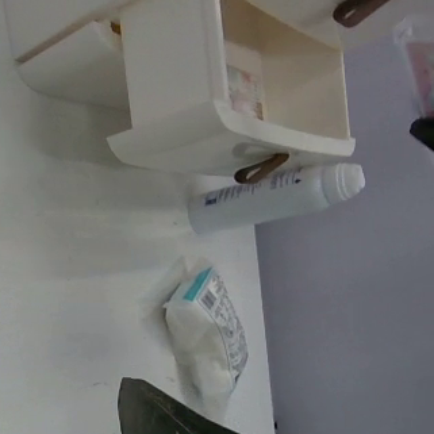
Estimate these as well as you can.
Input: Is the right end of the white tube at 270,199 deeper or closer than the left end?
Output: closer
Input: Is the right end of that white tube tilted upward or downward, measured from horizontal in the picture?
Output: up
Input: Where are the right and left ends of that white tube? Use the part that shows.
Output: 364,177 and 189,218
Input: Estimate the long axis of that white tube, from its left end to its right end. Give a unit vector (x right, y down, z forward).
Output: [0.88, -0.18, -0.44]
